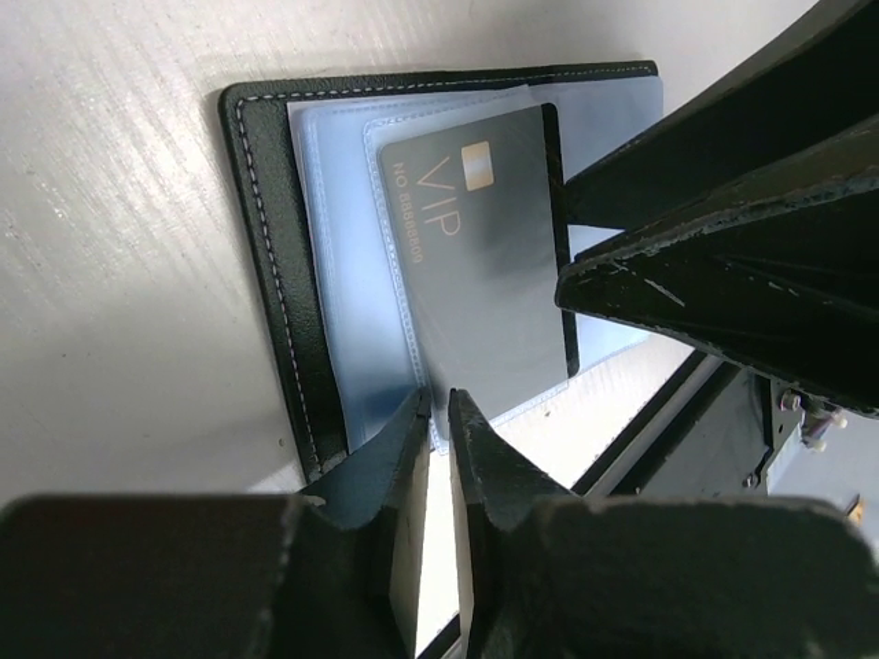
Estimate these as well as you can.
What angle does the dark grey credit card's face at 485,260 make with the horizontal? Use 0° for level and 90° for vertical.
1°.
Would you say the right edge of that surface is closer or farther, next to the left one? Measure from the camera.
Farther.
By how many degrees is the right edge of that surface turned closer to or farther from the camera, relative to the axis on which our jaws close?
Farther by 37°.
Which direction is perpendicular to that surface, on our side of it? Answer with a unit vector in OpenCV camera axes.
x=0.60, y=0.19, z=-0.78
